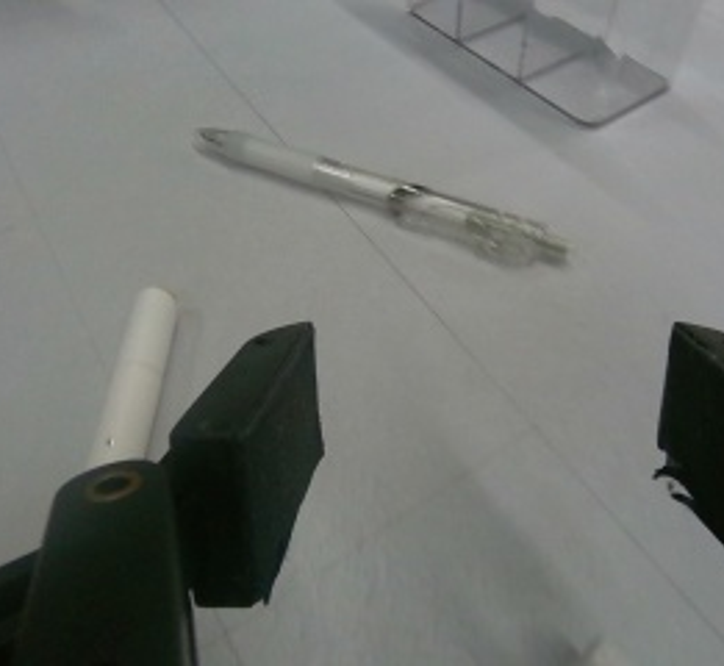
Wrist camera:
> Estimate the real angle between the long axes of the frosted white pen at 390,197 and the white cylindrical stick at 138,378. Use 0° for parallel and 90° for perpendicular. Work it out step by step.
Ends: left 200,132; right 565,257
Axis, right to left (right, down, forward): (-0.88, -0.36, 0.31)
Other ends: upper 162,289; lower 114,470
Other axis, lower to upper: (0.01, -0.81, 0.59)
Result: 62°
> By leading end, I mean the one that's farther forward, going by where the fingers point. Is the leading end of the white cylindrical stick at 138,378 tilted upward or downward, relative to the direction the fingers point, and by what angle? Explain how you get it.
Ends: upper 162,289; lower 114,470
Axis, lower to upper (right, down, forward): (0.01, -0.81, 0.59)
Fingers: (0.11, -0.31, 0.94)
Result: 36° upward
